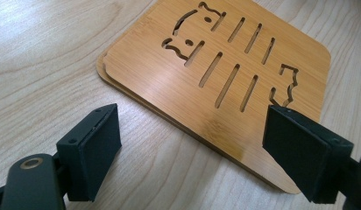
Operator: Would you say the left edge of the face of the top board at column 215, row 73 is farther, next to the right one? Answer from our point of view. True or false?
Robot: False
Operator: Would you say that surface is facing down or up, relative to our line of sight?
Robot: Up
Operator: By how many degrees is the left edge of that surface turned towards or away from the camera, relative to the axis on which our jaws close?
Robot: Towards by 13°
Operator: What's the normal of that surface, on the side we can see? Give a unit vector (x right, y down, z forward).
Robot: x=0.25, y=-0.40, z=-0.88
